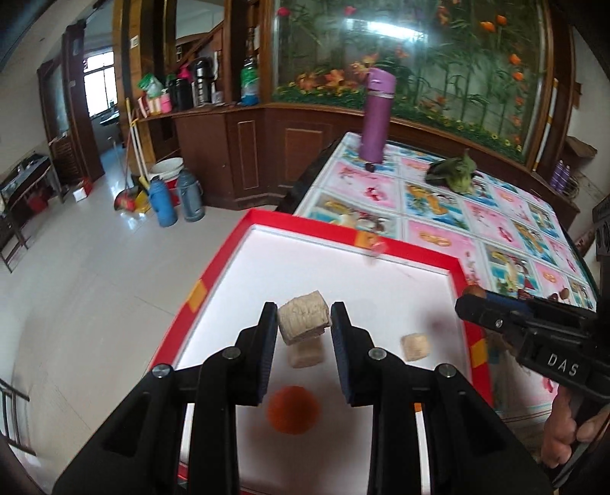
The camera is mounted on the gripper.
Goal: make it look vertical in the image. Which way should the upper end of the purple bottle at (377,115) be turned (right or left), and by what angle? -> Turn it 10° left
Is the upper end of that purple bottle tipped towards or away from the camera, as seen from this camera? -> Towards
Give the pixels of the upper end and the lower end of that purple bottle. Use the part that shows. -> (384,70) and (368,162)
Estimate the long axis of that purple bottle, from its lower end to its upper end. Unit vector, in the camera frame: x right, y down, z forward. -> (0.05, -0.71, -0.70)
